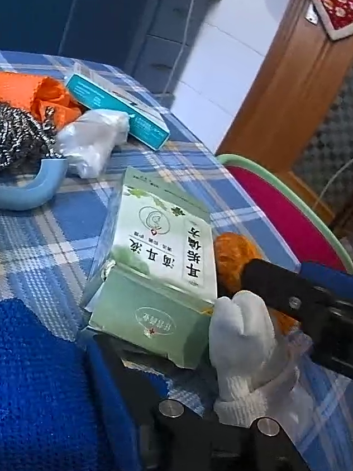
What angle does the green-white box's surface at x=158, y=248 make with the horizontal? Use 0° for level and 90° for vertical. 3 degrees.
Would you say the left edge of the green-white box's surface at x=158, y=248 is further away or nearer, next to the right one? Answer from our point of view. Nearer.
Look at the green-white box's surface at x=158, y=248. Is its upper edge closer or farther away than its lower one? Farther away.
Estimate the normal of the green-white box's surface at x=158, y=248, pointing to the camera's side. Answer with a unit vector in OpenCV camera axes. x=0.51, y=-0.62, z=-0.59
